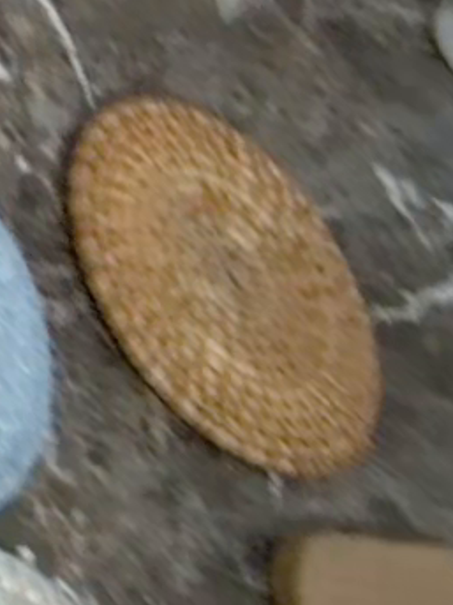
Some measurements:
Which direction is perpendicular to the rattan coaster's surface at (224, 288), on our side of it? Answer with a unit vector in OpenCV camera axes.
(0.79, -0.30, -0.53)
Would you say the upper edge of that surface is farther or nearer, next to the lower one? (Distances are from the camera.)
Farther
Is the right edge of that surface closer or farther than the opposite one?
Farther
